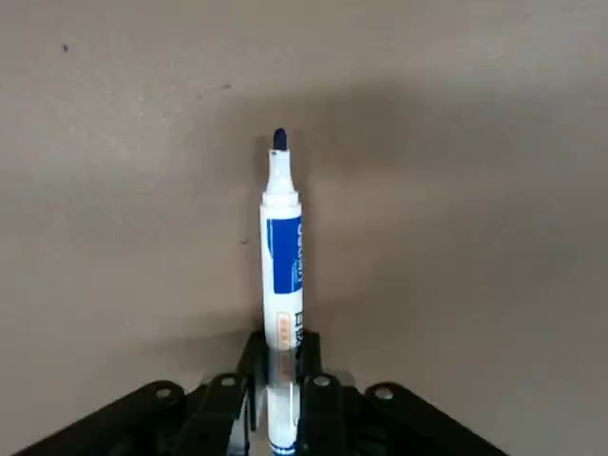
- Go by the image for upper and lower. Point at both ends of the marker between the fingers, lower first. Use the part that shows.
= column 283, row 454 and column 279, row 128
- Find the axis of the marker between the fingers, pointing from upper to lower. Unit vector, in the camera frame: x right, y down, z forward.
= [0.00, 0.97, 0.23]
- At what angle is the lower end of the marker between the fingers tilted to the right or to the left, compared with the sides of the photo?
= 1° to the right
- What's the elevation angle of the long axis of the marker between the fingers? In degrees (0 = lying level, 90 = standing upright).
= 1°
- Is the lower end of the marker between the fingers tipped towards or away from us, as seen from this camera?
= Away from us
